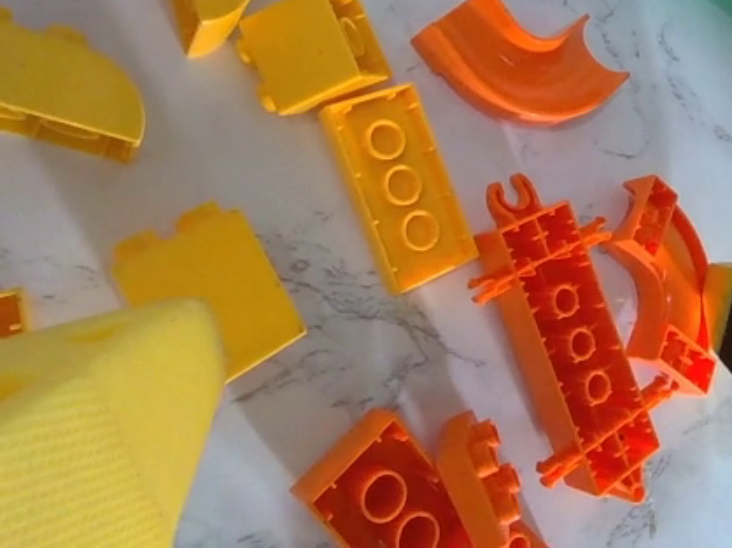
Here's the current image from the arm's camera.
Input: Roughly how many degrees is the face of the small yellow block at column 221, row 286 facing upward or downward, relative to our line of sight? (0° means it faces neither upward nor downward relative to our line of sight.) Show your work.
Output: Normal (right, down, forward): x=0.30, y=-0.04, z=-0.95
Result: 2 deg upward
